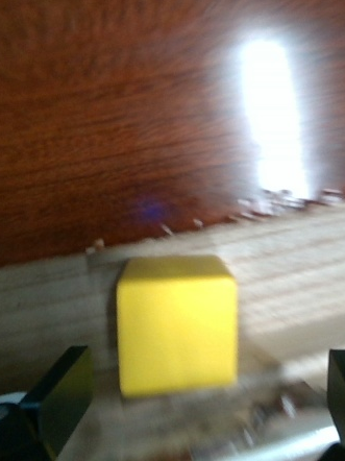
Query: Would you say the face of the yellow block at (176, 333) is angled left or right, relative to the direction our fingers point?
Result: right
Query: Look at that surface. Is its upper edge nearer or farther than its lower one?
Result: nearer
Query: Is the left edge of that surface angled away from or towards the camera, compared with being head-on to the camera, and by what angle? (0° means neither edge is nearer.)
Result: towards by 3 degrees
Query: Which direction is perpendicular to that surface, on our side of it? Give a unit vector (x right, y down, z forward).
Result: [0.03, 0.09, -1.00]
